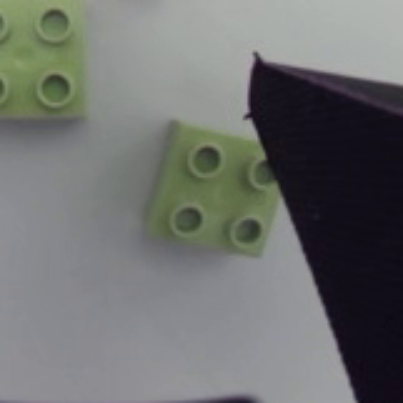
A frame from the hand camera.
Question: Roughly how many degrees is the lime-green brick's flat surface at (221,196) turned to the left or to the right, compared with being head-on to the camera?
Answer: To the right by 12°

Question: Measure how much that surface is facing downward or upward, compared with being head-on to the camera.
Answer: Downward by 10°

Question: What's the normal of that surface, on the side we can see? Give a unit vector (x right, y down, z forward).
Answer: [0.17, 0.17, -0.97]

